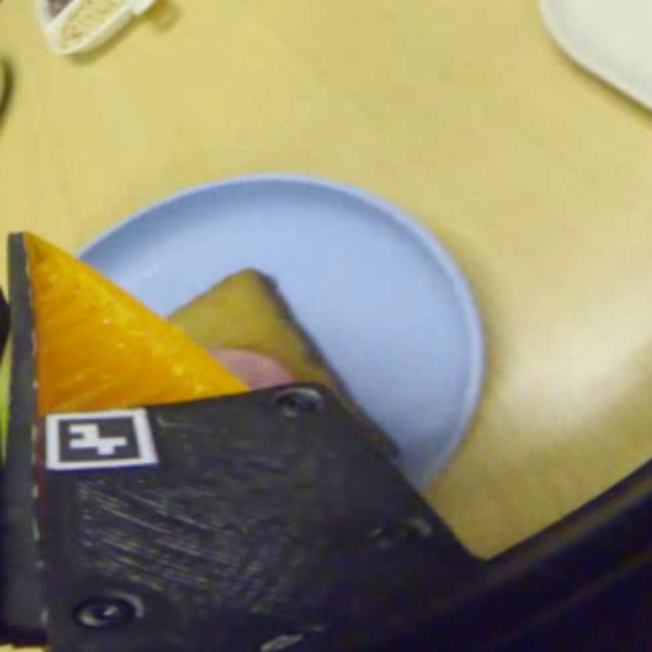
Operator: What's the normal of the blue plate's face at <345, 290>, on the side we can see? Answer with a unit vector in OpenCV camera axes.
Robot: [-0.51, -0.13, -0.85]
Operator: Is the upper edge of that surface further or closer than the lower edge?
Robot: further
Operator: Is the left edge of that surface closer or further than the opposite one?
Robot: further
